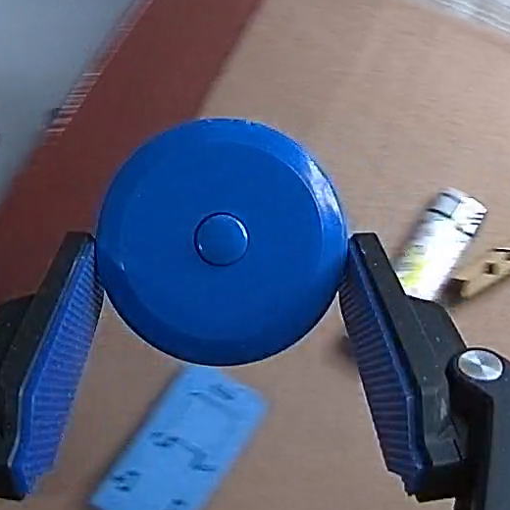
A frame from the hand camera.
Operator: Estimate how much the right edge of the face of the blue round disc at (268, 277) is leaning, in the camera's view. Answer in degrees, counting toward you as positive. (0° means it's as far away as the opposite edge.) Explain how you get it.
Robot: Normal (right, down, forward): x=0.02, y=0.04, z=-1.00
Result: -2
